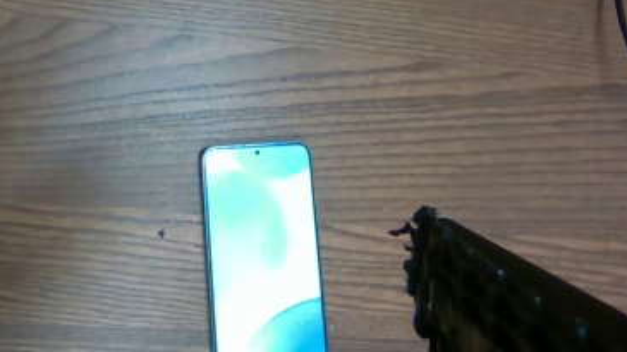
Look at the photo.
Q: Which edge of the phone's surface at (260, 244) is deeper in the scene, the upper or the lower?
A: the lower edge
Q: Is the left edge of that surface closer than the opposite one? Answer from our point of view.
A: yep
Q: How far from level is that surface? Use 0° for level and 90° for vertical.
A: 2°
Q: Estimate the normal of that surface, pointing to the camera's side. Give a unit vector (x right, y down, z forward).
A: [0.39, 0.08, -0.92]
